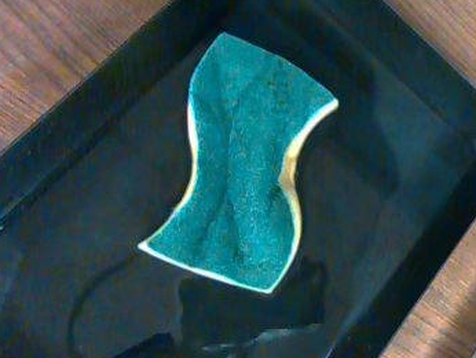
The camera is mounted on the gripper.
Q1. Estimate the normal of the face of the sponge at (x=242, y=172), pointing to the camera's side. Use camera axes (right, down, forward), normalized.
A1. (-0.01, -0.13, -0.99)

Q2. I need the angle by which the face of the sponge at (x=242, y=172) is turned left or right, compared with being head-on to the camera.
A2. 0°

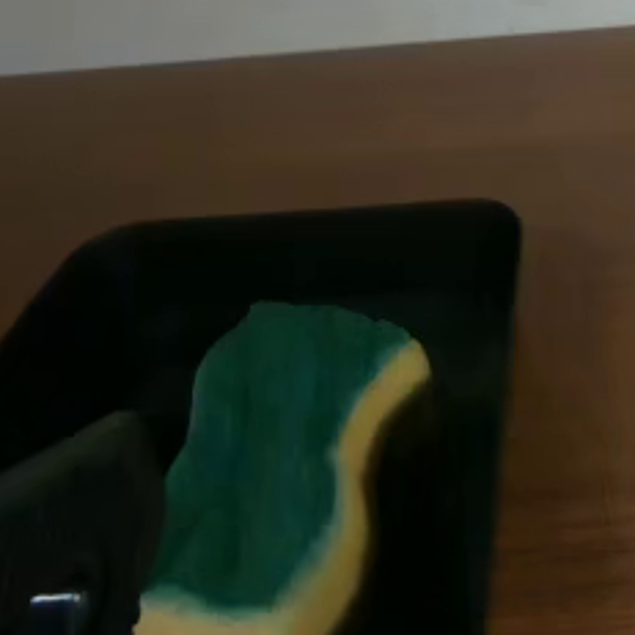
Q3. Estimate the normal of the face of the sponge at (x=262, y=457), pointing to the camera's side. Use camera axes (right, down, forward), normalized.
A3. (-0.23, -0.74, -0.64)

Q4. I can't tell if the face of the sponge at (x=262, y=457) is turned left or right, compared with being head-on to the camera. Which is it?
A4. left

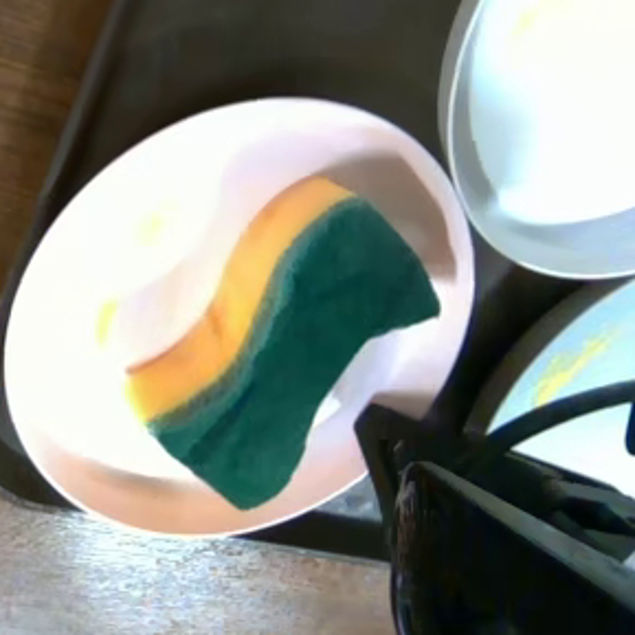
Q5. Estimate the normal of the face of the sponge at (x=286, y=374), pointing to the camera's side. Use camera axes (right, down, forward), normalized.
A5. (0.48, 0.42, -0.77)

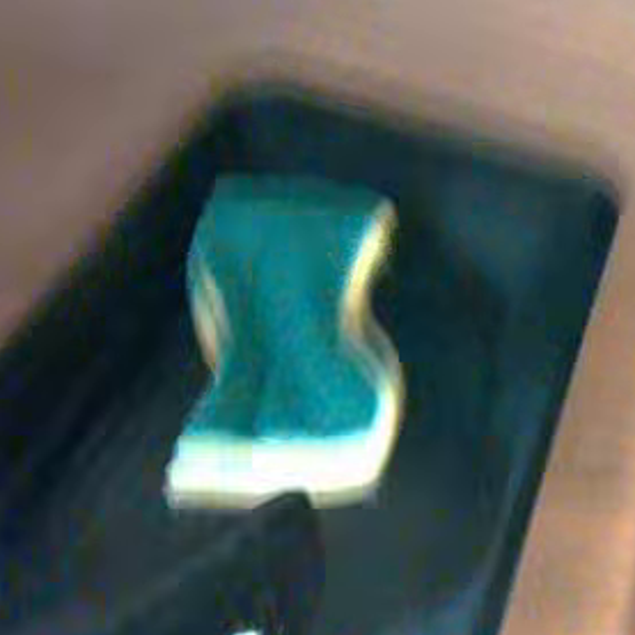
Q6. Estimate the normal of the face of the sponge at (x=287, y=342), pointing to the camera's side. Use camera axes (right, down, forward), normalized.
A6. (-0.15, -0.53, -0.83)

